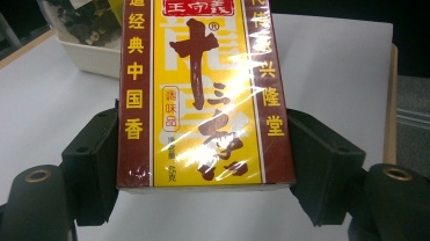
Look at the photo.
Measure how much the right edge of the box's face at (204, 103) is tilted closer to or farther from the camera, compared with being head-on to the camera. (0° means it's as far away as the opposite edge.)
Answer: 5° farther
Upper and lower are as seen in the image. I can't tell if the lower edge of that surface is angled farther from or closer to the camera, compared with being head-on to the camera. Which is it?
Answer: Closer
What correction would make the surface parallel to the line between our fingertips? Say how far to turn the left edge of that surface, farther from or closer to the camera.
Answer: 0°
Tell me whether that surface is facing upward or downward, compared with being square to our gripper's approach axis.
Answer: Up
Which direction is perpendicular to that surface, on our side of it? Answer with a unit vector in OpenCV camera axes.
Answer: x=0.12, y=-0.33, z=-0.94
